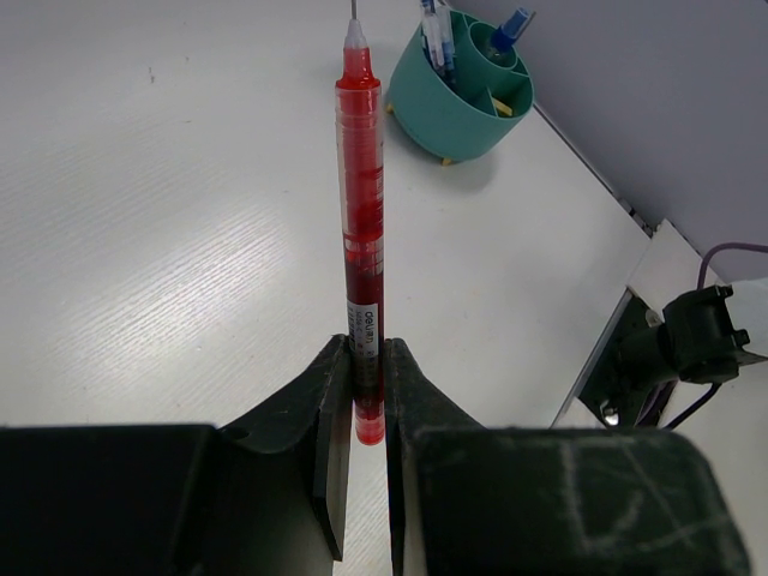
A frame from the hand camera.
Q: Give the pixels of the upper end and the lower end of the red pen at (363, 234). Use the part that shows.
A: (356, 0) and (370, 444)
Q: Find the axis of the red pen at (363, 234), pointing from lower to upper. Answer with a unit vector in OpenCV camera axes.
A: [0.00, -0.82, -0.57]
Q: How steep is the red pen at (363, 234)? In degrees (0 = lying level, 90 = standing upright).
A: 51 deg.
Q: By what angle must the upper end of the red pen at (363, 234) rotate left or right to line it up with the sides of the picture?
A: Turn it 2 deg right.
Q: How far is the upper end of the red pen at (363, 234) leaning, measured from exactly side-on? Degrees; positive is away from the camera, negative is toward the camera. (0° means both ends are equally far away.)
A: -35
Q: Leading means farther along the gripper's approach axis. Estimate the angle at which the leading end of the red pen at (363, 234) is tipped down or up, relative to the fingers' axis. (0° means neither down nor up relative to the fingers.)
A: 75 deg up.
